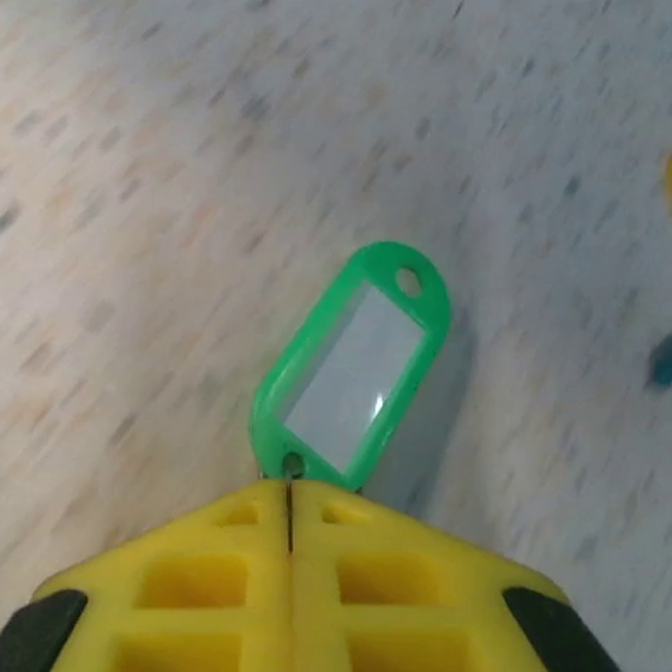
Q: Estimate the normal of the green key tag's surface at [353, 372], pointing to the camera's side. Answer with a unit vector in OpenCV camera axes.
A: [0.45, -0.10, -0.89]
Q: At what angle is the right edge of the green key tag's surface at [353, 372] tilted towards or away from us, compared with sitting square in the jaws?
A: 23° away
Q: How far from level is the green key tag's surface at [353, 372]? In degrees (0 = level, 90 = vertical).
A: 3°
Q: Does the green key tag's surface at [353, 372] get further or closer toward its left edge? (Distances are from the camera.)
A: closer
